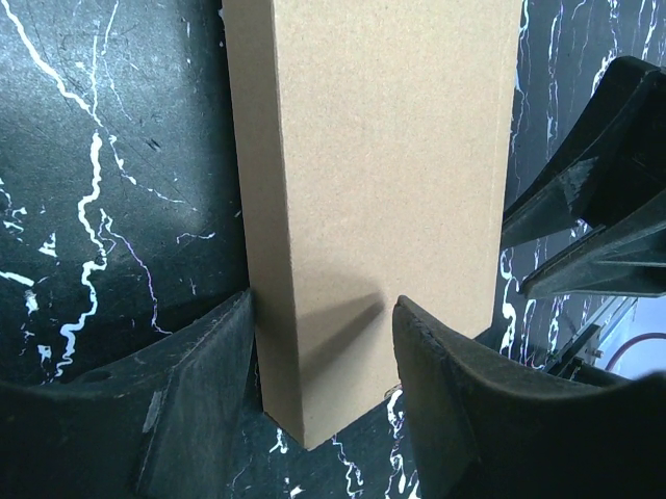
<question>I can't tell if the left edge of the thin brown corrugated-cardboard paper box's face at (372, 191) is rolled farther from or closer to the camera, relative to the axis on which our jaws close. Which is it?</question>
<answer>closer</answer>
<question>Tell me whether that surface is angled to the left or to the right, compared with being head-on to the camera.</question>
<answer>right</answer>
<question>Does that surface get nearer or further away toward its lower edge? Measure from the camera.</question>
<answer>further away</answer>
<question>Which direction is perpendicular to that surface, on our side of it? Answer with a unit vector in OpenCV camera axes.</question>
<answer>(0.66, 0.21, -0.72)</answer>
